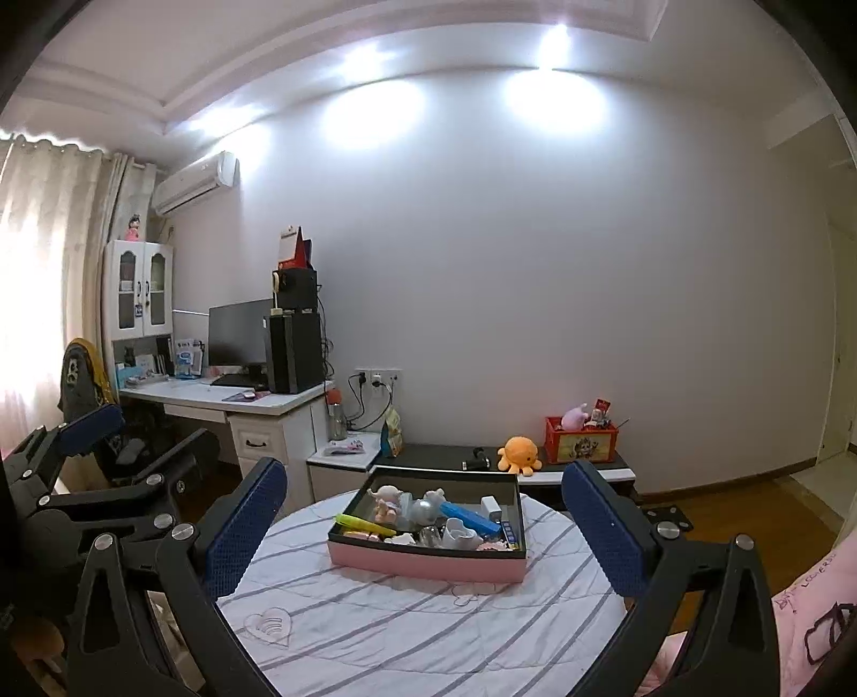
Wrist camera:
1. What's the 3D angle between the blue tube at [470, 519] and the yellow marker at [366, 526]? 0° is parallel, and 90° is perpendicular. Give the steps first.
Ends: right [500, 534]; left [441, 504]
Axis, left to right (right, down, forward): [0.84, 0.31, -0.44]
Other ends: right [397, 534]; left [335, 517]
Other axis, left to right: [0.79, 0.47, 0.39]
Result: 50°
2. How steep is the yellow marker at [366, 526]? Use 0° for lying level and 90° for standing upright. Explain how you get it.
Ends: left [335, 517]; right [397, 534]
Axis, right to left (right, down, forward): [-0.79, -0.47, -0.39]
Up: [-0.03, -0.99, -0.12]
Result: 32°
